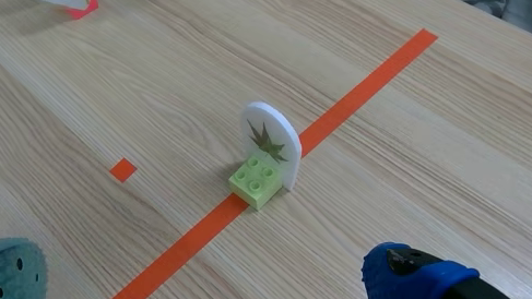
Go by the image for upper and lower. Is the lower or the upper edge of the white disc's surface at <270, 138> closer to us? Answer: The upper edge
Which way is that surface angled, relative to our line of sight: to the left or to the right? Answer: To the left
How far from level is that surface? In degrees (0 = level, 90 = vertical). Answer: 88 degrees
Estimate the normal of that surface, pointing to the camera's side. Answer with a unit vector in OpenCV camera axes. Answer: x=-0.62, y=0.65, z=-0.44
